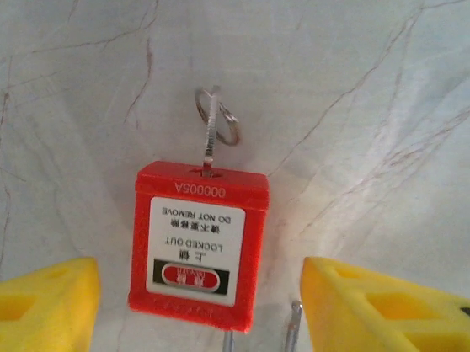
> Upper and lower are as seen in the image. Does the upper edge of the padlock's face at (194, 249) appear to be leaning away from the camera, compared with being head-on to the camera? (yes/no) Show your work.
Normal (right, down, forward): [0.01, 0.18, -0.98]
Result: No.
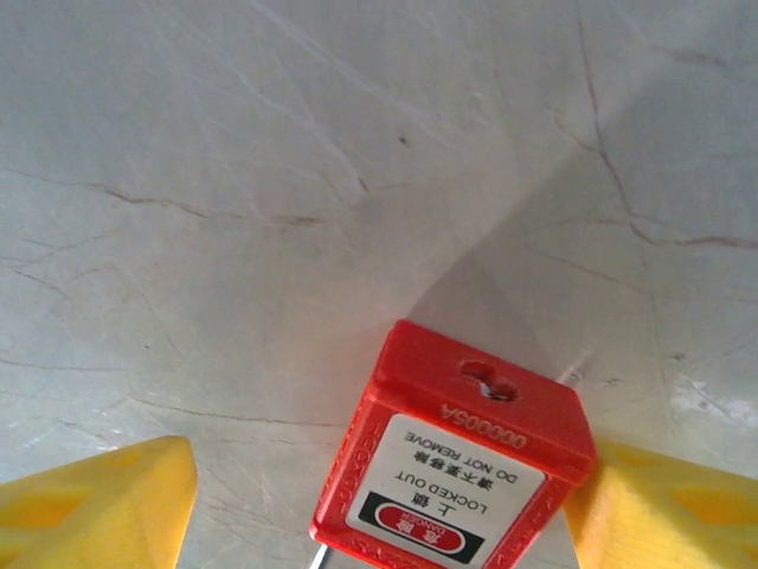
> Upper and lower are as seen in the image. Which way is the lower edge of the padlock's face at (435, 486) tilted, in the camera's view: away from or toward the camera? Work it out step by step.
Normal (right, down, forward): [-0.17, 0.38, -0.91]
Result: Away from the camera.
